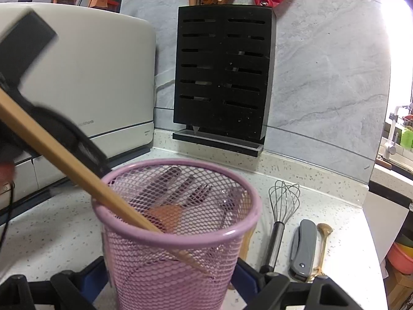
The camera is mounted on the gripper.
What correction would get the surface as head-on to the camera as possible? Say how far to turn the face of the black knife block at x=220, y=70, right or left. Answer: Turn it right by 20°
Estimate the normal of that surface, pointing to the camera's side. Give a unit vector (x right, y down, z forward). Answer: (-0.39, 0.25, -0.88)
